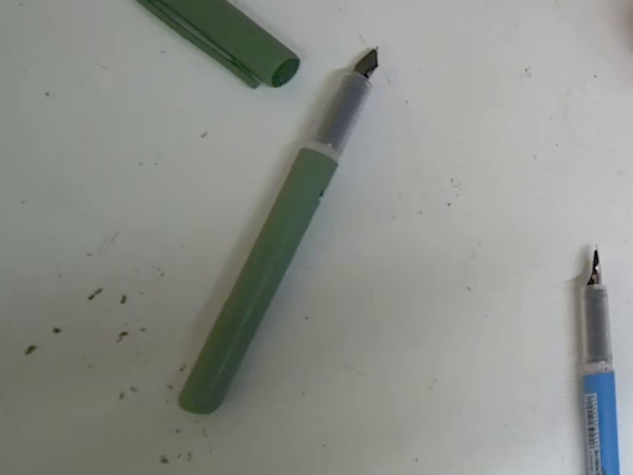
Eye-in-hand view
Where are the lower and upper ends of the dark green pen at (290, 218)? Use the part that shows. (193, 412) and (374, 48)
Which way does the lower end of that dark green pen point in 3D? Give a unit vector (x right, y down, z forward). x=-0.38, y=0.90, z=-0.20
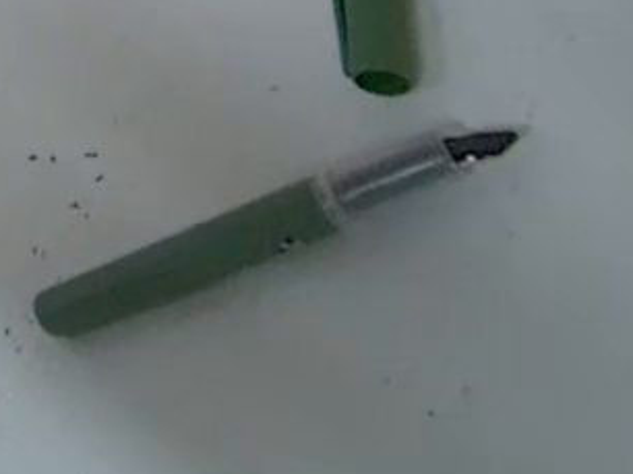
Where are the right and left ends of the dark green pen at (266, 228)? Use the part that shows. (512, 123) and (39, 325)
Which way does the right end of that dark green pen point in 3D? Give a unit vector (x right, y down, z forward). x=0.86, y=-0.43, z=-0.26
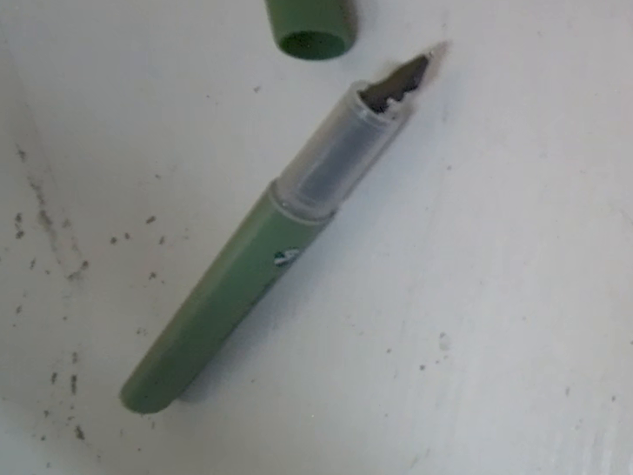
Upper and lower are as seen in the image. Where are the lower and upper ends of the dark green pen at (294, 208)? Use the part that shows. (126, 408) and (430, 46)
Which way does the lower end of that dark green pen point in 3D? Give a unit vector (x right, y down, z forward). x=-0.46, y=0.60, z=0.65
